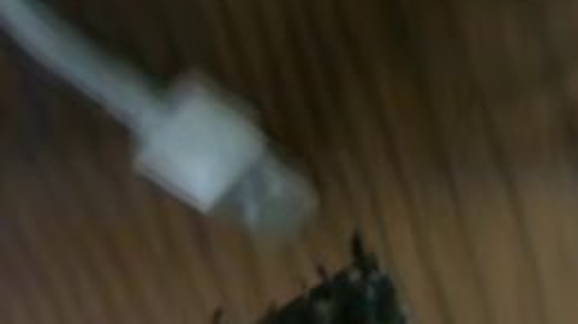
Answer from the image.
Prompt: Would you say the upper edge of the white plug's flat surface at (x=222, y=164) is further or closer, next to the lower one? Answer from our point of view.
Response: Closer.

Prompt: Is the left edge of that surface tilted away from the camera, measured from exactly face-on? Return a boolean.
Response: True

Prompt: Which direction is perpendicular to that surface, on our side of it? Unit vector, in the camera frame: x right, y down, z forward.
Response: (-0.33, 0.49, -0.81)

